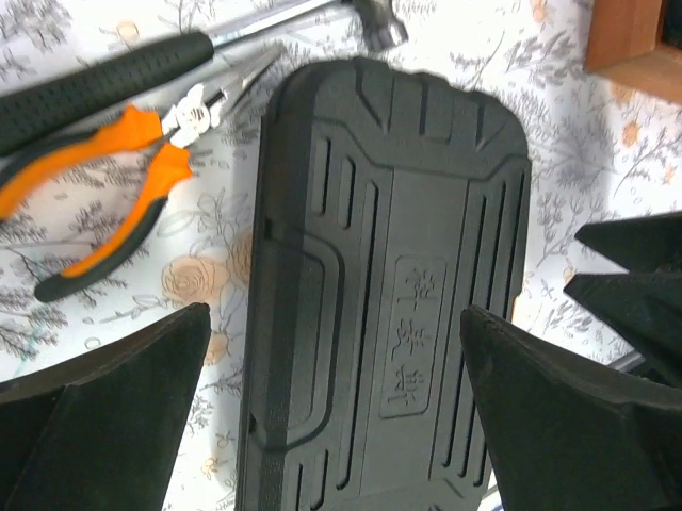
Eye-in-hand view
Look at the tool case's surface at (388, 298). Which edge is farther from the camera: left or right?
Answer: The right edge
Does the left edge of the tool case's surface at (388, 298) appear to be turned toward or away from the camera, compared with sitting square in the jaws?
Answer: Toward the camera
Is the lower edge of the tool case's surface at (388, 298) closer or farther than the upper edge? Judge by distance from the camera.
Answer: Farther
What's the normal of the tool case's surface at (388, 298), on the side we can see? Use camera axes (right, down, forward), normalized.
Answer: [0.40, 0.12, -0.91]
